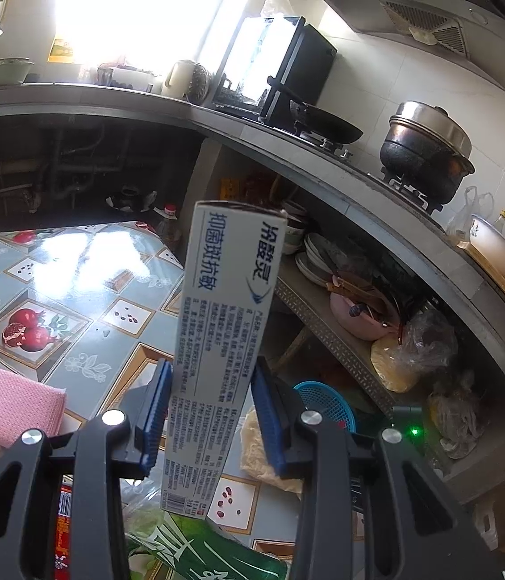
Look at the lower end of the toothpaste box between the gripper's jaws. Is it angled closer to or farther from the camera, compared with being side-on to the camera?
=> Farther.
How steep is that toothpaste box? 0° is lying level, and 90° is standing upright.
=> 65 degrees.
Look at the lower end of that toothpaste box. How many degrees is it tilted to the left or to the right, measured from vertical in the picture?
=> 10 degrees left.
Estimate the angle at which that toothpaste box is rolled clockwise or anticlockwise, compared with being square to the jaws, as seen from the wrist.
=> 8 degrees clockwise.
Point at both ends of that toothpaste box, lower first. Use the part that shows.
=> (185, 516) and (239, 202)
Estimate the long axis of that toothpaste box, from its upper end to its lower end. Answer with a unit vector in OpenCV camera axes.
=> (-0.18, 0.96, 0.20)
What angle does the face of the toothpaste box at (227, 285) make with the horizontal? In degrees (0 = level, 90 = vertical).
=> 73 degrees.
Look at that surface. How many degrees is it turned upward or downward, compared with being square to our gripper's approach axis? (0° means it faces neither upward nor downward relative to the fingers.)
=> 4 degrees down.
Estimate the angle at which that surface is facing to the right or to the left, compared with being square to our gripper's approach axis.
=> 8 degrees left.
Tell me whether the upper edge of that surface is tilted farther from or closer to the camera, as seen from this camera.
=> Closer.
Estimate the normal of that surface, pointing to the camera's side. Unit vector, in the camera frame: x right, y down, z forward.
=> (0.02, 0.29, -0.96)
